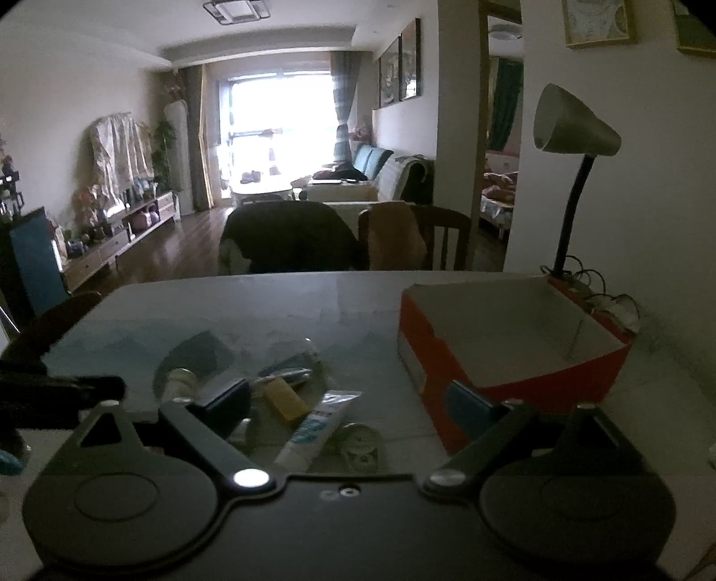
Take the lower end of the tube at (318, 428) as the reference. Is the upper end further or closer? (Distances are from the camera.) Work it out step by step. Ends: upper (350, 384); lower (285, 471)
Axis, lower to upper (right, down, forward): [0.47, -0.49, 0.74]
Result: Further.
